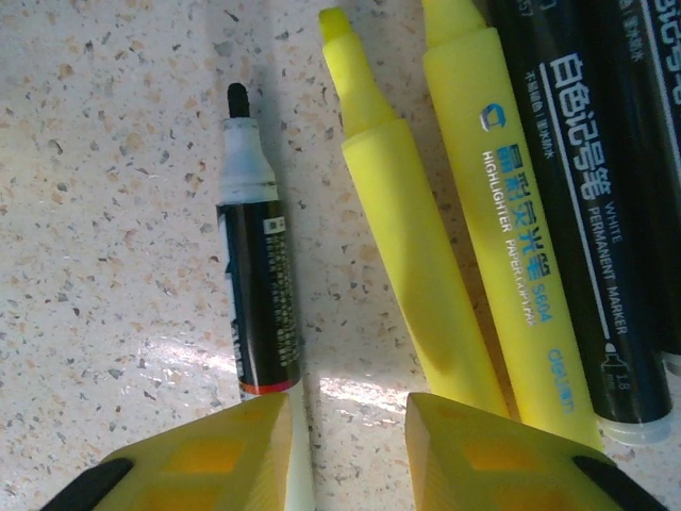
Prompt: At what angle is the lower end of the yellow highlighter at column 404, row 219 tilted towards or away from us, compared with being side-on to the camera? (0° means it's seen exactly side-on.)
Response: away from us by 7 deg

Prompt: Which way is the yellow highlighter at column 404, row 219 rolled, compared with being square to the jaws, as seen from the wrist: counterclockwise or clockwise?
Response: counterclockwise

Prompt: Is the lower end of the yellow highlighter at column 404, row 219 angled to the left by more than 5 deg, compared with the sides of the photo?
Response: no

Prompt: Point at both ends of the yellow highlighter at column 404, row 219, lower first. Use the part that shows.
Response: column 476, row 423 and column 329, row 8

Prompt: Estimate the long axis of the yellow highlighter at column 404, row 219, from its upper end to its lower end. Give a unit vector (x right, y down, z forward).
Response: (0.35, 0.93, 0.12)

